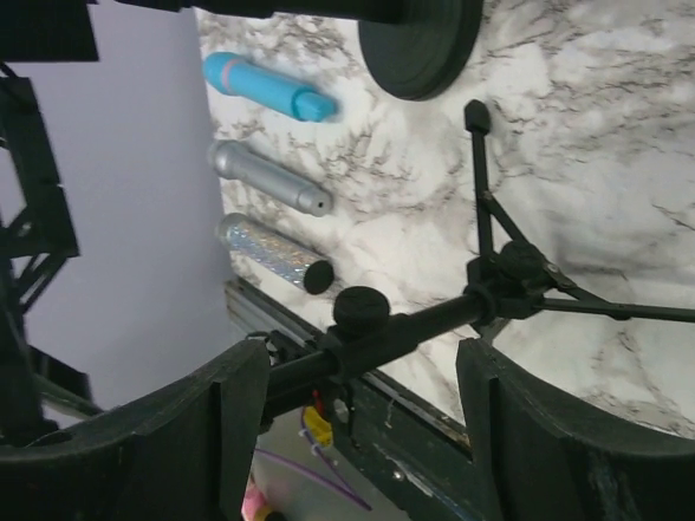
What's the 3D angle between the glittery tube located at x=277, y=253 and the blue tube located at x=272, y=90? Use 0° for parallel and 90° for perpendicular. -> 10°
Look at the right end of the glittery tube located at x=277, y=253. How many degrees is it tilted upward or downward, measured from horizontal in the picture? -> downward by 31°
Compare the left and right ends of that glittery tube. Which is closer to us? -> the right end
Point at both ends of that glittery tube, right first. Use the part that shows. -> x=330, y=285 and x=221, y=220
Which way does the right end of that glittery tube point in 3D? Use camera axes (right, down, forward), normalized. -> x=0.58, y=0.29, z=-0.76
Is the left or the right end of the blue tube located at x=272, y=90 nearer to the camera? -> the right end
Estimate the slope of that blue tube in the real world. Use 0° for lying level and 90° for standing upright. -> 5°
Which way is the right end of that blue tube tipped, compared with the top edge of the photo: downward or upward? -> downward
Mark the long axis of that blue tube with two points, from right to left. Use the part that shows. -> x=335, y=114 and x=204, y=64
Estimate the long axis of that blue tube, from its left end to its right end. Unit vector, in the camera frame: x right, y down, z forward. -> x=0.62, y=0.42, z=-0.66
